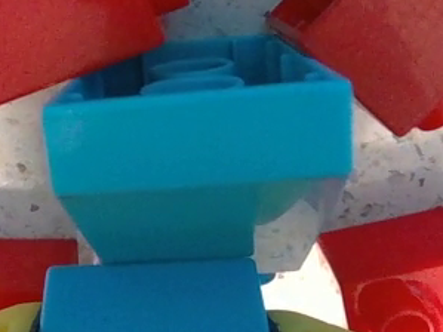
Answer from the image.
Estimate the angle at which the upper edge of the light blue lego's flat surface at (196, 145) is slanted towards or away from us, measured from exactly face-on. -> 13 deg towards us
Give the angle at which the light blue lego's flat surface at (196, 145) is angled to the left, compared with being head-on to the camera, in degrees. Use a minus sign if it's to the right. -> -1
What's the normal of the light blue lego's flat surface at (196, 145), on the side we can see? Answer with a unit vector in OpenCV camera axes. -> (0.05, 0.25, -0.97)
